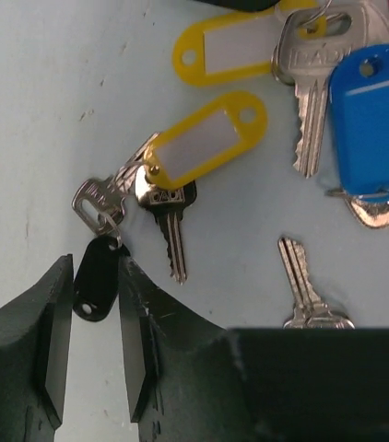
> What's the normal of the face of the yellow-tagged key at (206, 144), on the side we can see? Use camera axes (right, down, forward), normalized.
x=-0.13, y=0.19, z=-0.97
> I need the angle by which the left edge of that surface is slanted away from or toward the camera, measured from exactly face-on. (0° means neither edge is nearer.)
away by 6°
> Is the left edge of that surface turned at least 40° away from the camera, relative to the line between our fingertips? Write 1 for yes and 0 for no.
0
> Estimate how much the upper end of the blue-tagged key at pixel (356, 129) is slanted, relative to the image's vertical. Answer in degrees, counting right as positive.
0
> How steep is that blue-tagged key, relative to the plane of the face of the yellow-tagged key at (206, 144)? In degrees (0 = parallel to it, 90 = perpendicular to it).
3°
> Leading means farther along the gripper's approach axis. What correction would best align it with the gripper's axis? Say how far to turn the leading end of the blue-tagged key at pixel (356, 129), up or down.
turn it down by 51°
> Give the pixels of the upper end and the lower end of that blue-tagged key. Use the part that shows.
(356, 50) and (357, 202)
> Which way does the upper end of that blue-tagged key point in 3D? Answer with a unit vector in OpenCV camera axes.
x=-0.09, y=-0.97, z=-0.22
